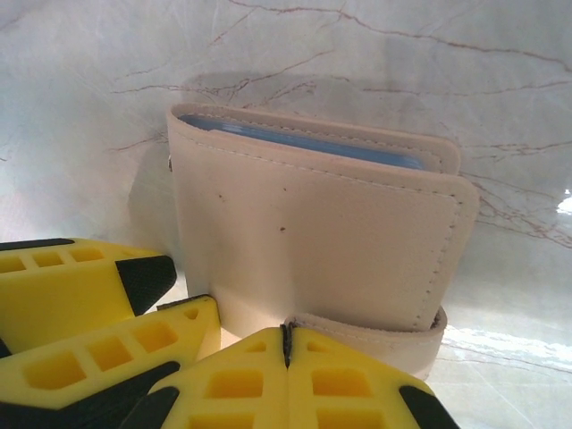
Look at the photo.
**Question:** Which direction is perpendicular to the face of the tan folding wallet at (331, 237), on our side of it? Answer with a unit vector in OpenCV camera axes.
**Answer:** x=-0.41, y=0.40, z=-0.82

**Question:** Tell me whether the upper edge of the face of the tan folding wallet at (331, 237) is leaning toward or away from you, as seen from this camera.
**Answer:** Toward me.

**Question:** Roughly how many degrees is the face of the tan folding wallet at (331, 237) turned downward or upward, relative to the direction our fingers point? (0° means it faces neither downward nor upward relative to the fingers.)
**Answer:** 0 degrees.

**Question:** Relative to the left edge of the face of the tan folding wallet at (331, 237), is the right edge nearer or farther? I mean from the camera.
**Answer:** Nearer.

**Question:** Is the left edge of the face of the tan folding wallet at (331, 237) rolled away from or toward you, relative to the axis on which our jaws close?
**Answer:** Away from me.

